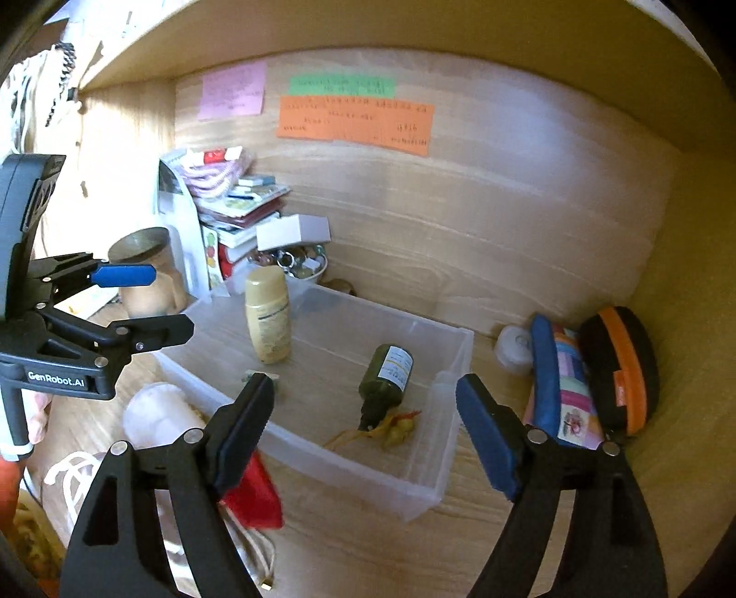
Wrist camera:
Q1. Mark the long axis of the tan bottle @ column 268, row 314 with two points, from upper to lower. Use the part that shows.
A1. column 263, row 265 and column 276, row 363

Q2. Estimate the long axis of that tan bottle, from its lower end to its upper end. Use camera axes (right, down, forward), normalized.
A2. (0.08, -0.85, -0.51)

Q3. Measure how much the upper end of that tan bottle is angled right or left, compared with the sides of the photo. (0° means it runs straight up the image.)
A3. 8 degrees left

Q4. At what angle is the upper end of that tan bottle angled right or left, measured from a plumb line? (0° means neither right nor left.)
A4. 1 degree left

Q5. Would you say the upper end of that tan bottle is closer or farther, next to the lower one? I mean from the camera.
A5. Closer

